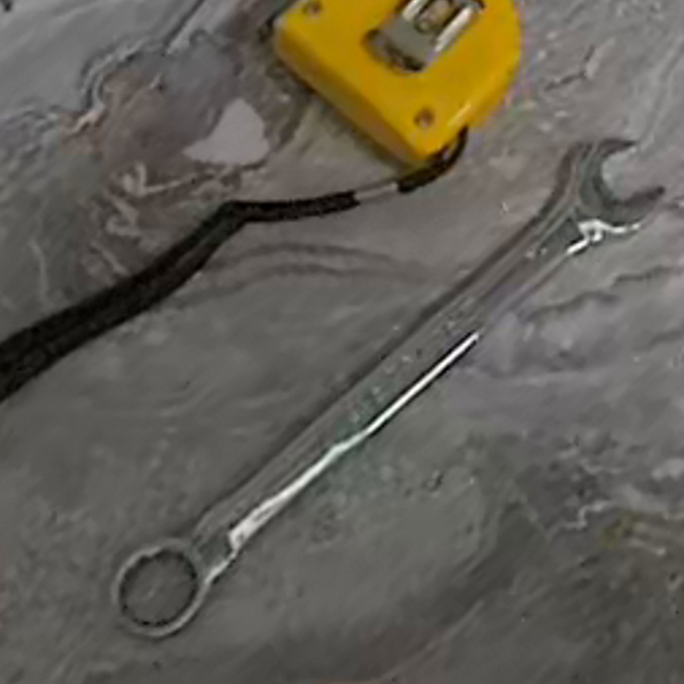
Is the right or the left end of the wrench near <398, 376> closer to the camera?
Left
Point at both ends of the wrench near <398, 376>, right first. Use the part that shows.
<637, 158> and <124, 625>
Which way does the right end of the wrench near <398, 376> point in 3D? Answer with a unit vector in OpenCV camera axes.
(0.73, -0.63, 0.26)
